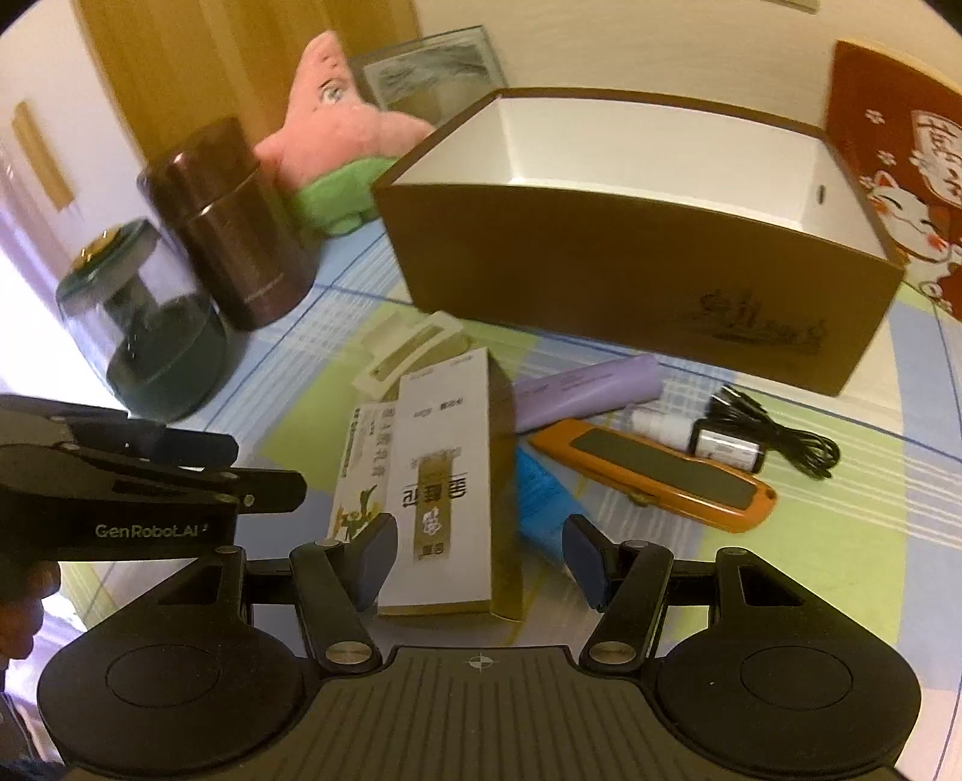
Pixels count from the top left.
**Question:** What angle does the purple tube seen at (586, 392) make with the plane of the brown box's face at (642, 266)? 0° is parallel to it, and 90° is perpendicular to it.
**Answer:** 28°

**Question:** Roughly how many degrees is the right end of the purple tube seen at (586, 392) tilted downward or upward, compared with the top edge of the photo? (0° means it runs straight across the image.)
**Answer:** 15° upward

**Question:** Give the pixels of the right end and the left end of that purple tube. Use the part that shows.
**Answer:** (661, 372) and (510, 411)

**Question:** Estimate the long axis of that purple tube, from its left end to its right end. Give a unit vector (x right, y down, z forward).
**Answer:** x=0.95, y=-0.26, z=-0.19

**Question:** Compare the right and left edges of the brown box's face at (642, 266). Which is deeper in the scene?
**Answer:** the left edge

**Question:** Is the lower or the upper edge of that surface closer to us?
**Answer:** the upper edge

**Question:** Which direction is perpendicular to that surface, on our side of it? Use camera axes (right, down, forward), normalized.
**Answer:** x=-0.37, y=0.78, z=-0.50

